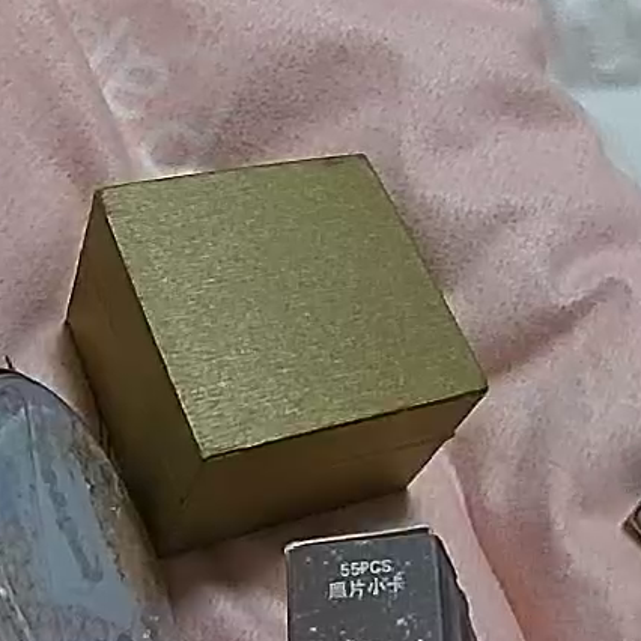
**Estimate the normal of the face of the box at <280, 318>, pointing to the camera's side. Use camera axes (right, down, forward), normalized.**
(0.30, -0.54, -0.78)

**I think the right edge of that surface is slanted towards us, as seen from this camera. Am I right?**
no

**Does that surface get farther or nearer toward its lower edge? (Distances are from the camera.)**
nearer

